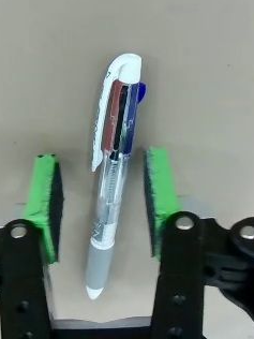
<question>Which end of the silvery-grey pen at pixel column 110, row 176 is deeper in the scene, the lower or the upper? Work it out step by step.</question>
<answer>Ends: upper column 124, row 52; lower column 95, row 299
Axis, lower to upper (right, down, forward): (0.11, -0.78, -0.62)
Result: lower</answer>
